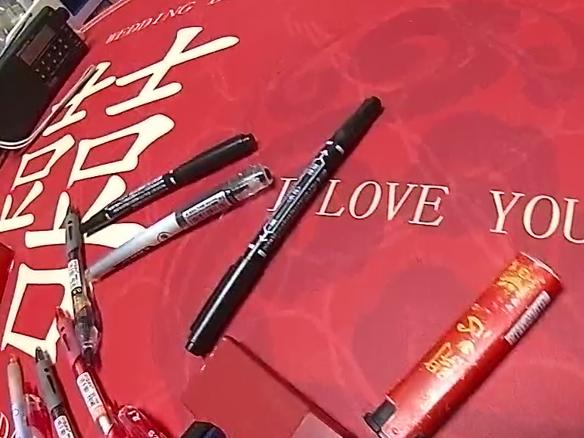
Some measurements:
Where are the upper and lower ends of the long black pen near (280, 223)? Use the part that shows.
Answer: (378, 99) and (192, 354)
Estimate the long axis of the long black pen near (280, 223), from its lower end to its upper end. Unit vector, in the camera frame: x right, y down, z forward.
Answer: [0.59, -0.79, 0.15]
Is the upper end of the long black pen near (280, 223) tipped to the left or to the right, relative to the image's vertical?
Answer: Right
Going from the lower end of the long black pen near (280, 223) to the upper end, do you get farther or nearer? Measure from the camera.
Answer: Farther
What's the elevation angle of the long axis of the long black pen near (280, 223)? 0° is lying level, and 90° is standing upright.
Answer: 0 degrees
